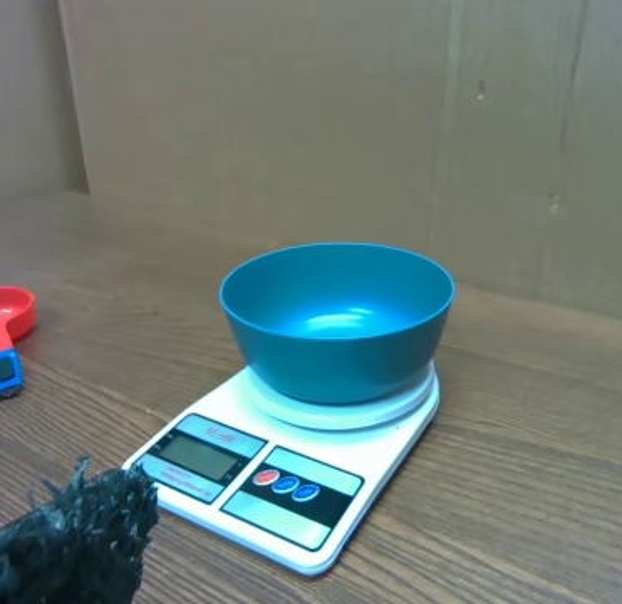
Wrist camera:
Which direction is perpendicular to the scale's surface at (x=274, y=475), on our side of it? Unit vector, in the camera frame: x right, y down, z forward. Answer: x=-0.09, y=-0.86, z=-0.51
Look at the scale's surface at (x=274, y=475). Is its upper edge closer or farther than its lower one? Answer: farther
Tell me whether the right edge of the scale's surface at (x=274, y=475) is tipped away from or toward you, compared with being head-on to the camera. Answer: toward
